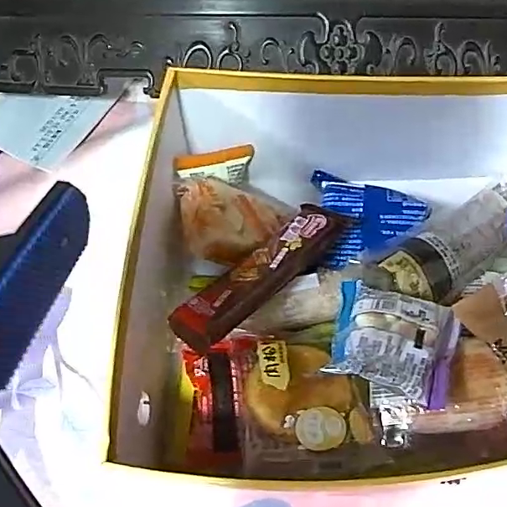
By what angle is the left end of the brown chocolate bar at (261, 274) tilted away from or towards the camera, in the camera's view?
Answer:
towards the camera by 18°
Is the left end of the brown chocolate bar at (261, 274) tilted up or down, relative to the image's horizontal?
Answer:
down
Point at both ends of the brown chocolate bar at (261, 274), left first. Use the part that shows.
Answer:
(180, 339) and (340, 206)
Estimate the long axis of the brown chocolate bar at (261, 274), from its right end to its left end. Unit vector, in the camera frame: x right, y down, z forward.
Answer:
x=-0.73, y=0.61, z=-0.32
